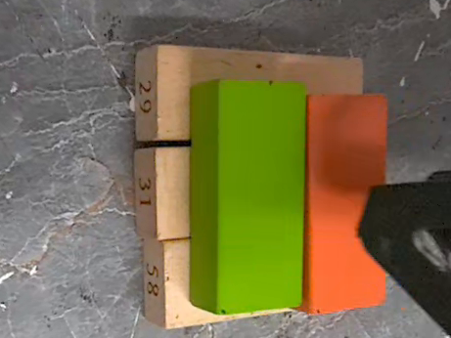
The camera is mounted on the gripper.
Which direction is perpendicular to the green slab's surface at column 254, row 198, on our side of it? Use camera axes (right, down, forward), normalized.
[0.55, 0.00, -0.83]
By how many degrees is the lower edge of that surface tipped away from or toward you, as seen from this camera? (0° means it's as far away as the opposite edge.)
Away by 2 degrees
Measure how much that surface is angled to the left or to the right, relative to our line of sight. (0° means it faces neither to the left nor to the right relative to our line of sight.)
Right by 36 degrees
